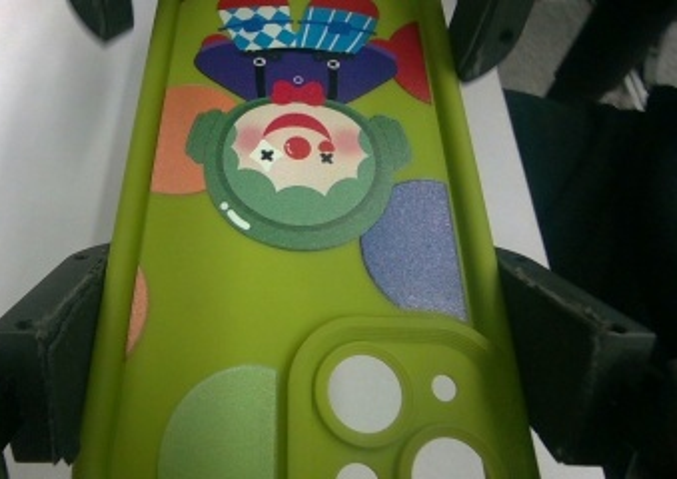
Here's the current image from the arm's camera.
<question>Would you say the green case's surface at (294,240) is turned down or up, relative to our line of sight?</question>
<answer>Up.</answer>
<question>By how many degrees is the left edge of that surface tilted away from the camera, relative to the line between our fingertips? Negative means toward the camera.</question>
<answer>1</answer>
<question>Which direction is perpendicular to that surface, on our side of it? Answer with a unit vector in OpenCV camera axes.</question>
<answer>[0.15, -0.40, -0.90]</answer>
